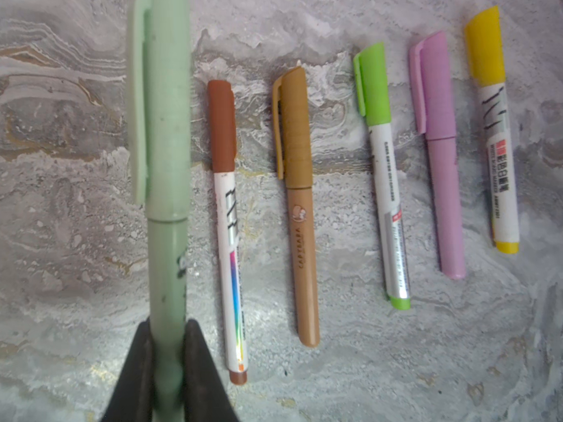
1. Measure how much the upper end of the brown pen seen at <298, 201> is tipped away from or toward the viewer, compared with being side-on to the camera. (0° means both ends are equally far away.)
10 degrees toward
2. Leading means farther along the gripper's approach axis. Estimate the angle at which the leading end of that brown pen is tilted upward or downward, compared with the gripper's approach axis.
65 degrees up
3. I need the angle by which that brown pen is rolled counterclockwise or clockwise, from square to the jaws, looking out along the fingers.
7 degrees CCW
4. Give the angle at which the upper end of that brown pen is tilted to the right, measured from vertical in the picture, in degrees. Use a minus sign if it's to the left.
-5
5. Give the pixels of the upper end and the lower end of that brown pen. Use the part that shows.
<287, 68> and <310, 347>
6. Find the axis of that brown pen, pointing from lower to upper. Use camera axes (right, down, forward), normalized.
(-0.07, -0.98, -0.18)
